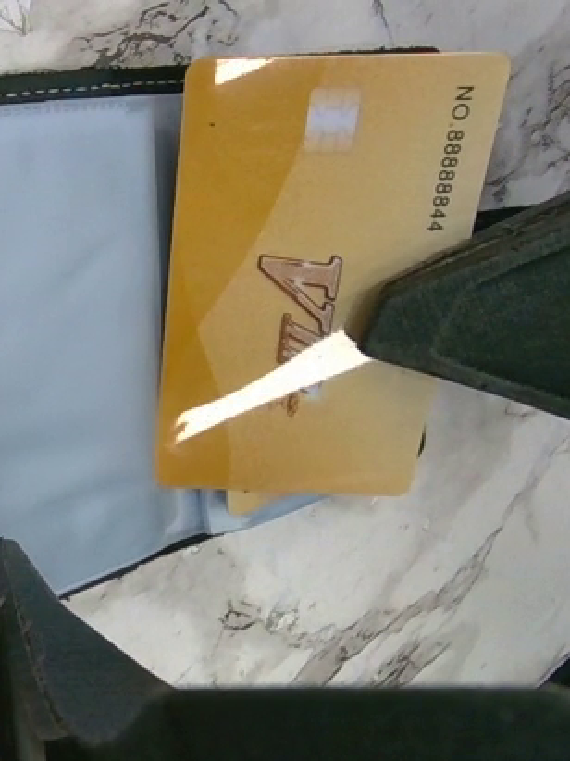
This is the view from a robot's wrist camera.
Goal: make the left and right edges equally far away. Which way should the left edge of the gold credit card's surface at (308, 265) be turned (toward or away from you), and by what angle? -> turn it 13 deg away from me
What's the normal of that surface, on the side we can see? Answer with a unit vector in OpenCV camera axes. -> (0.19, 0.26, -0.95)
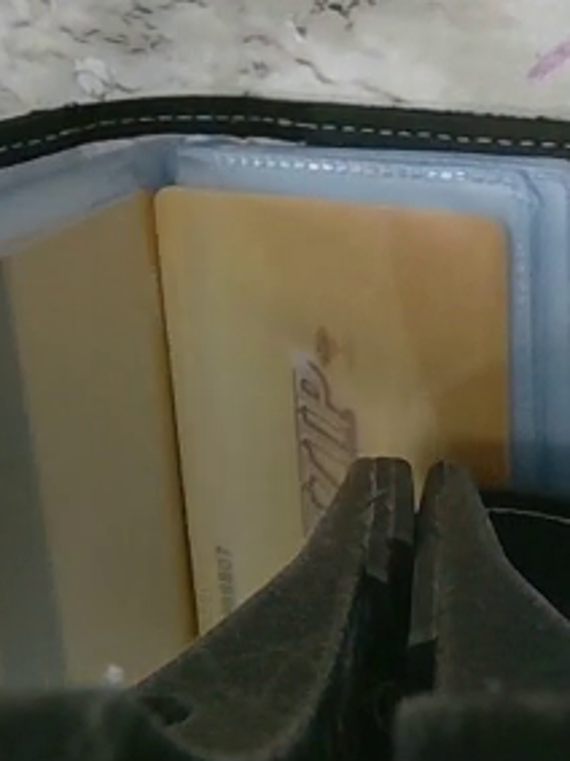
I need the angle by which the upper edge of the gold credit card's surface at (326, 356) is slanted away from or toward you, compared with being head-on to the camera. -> 20 deg toward
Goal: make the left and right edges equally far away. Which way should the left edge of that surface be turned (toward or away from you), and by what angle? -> turn it 33 deg toward me
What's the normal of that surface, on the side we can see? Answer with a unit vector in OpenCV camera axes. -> (-0.55, 0.31, -0.78)
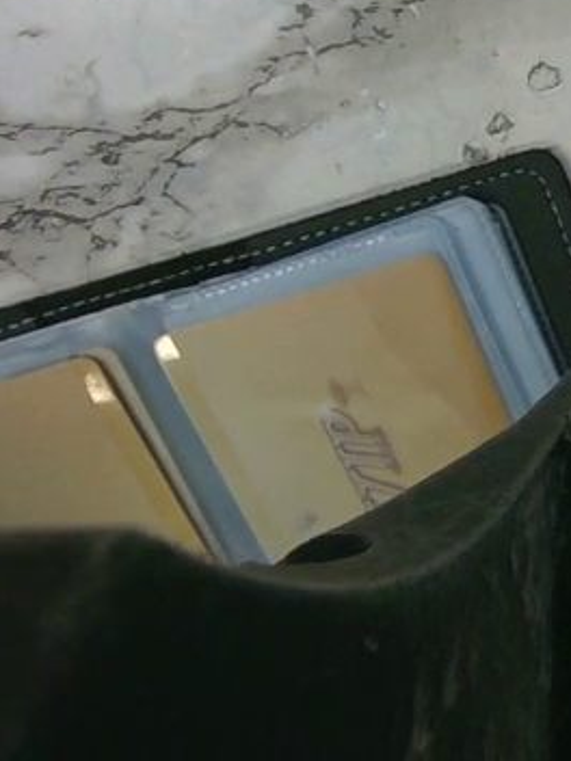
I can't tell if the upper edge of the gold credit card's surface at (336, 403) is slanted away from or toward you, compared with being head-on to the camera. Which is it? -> toward
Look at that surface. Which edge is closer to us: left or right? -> right
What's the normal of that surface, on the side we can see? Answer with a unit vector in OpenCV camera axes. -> (-0.38, 0.37, -0.85)
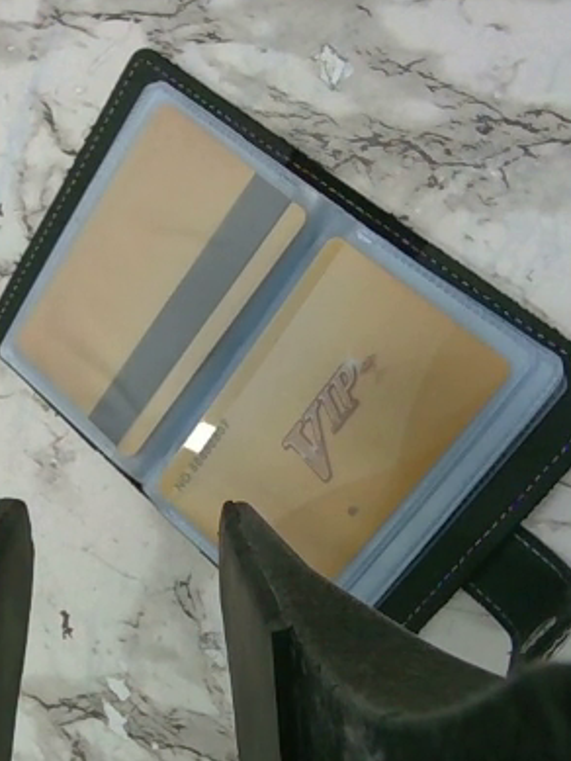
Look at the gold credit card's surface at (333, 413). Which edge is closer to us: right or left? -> right
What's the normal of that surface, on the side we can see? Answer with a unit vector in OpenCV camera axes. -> (-0.34, 0.03, -0.94)
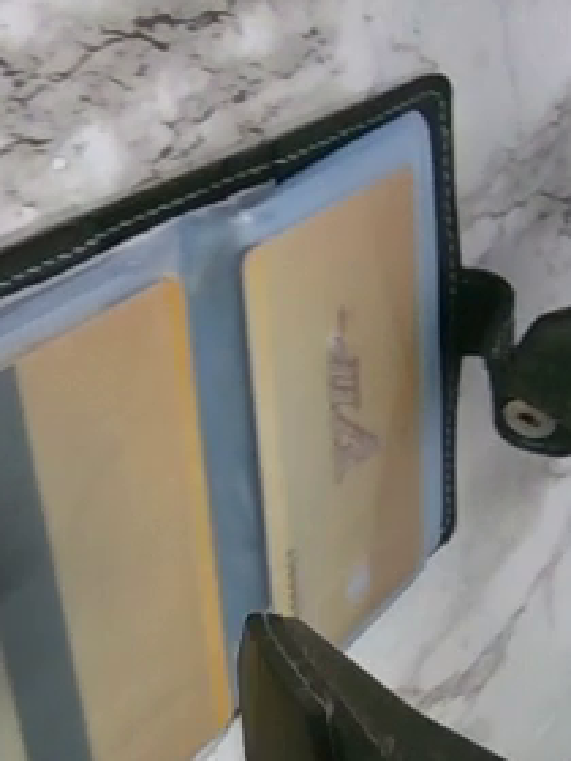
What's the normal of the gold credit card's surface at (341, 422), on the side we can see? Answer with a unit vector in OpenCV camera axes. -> (0.82, 0.18, -0.55)
